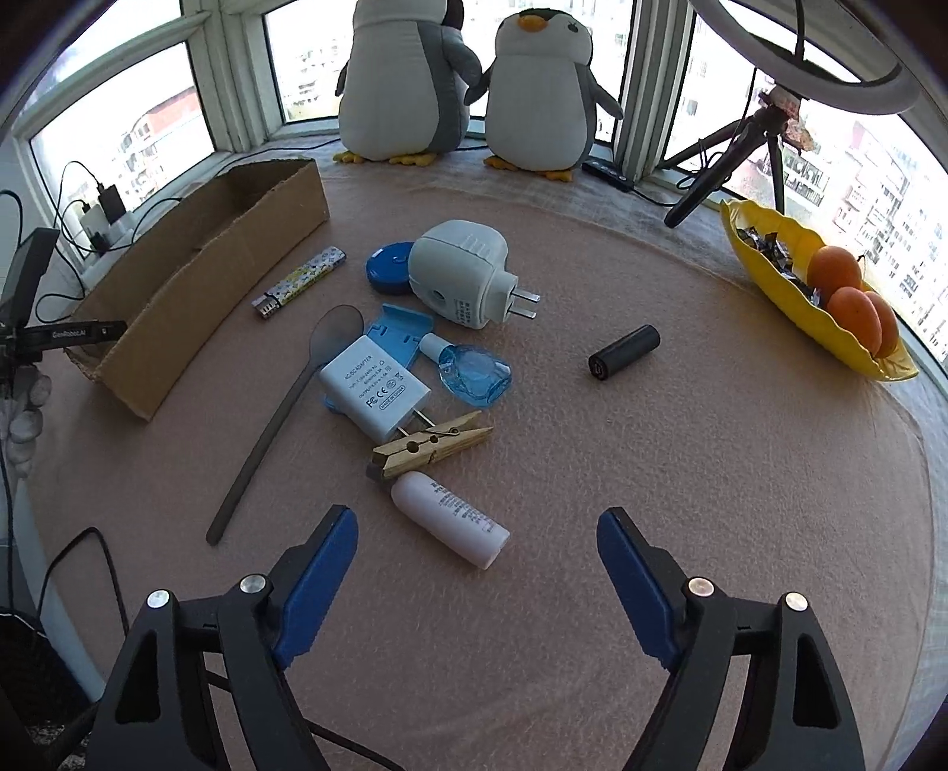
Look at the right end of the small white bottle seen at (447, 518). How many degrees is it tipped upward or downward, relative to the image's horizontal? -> Down by 38 deg
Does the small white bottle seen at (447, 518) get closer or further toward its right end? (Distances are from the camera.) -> Closer
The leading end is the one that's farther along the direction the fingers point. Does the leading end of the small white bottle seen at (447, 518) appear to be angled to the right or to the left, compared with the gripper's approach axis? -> Left
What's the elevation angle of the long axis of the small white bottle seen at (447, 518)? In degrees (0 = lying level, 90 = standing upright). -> 1 deg
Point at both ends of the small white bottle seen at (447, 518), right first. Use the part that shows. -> (497, 556) and (398, 478)
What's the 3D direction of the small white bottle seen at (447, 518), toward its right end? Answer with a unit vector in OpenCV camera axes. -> [0.79, 0.52, -0.33]
